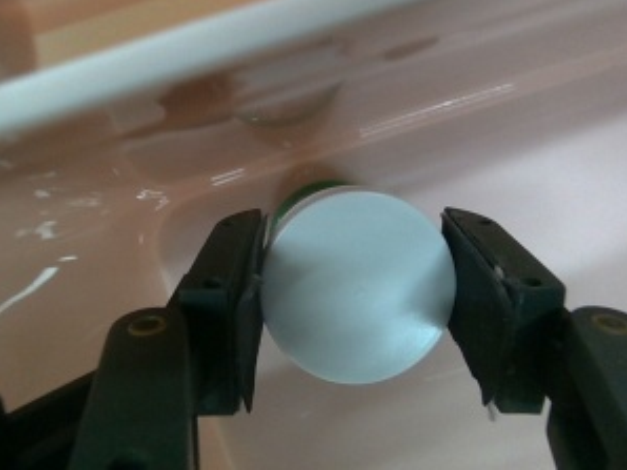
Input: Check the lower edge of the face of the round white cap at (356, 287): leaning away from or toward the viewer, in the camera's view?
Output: Away
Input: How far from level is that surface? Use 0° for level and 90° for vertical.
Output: 2 degrees
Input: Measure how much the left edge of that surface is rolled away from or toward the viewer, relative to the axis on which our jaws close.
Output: Toward by 3 degrees
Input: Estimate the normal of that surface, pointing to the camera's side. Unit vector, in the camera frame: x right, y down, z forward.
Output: x=0.05, y=0.13, z=-0.99
